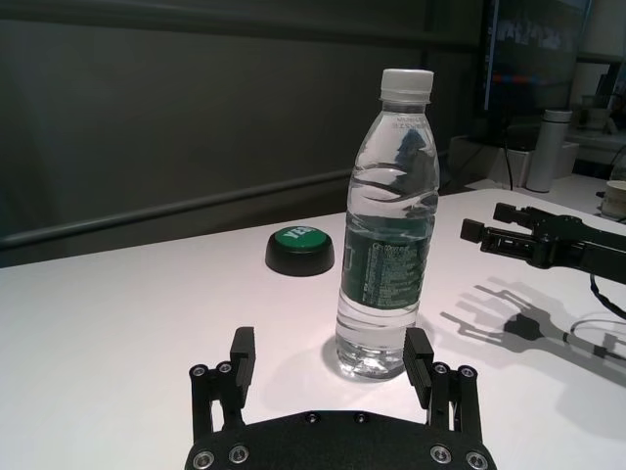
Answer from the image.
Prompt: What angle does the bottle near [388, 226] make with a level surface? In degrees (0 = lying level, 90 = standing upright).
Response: 84°

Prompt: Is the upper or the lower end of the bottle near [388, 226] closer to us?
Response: the upper end

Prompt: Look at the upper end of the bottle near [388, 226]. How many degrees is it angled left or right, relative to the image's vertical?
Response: right by 7°

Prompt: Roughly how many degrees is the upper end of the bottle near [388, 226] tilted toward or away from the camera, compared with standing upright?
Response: away from the camera by 6°

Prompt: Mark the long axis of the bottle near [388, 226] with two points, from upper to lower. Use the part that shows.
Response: [407, 70] and [369, 378]

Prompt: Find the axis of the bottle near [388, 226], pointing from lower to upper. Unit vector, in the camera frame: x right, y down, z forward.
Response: [0.06, -0.95, -0.31]

